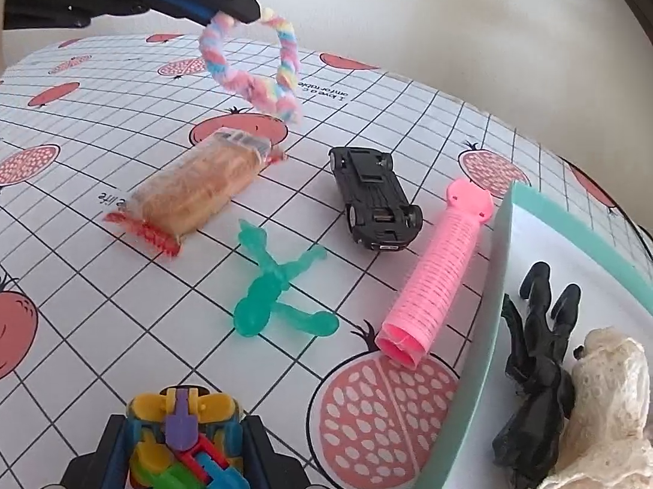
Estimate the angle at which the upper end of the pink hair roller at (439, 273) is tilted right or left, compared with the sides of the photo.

26 degrees right.

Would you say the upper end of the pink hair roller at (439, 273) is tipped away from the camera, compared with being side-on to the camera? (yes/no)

Yes.

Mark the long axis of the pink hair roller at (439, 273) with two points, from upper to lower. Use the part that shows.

(476, 184) and (392, 359)

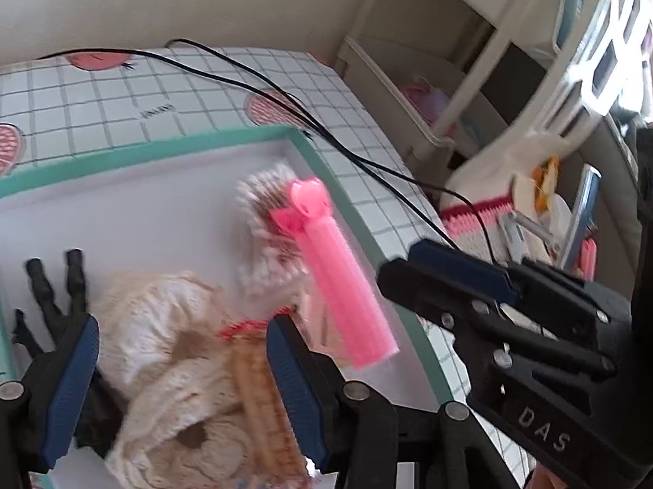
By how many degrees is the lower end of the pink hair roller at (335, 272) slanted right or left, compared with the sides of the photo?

26 degrees right.

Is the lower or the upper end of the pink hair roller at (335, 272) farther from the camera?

Upper.

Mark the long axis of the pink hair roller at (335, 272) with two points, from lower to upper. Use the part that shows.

(377, 363) and (288, 184)

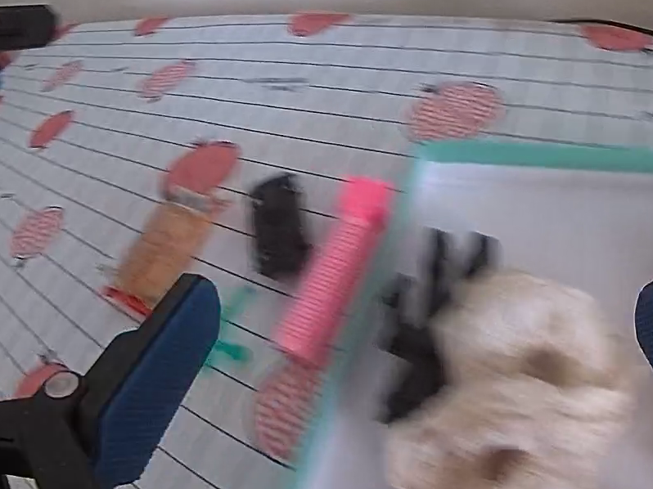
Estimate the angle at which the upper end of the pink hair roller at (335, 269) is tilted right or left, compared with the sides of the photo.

26 degrees right.

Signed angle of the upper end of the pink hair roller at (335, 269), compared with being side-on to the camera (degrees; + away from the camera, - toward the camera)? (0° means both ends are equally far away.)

21

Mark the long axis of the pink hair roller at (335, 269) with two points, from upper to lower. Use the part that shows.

(379, 180) and (293, 358)

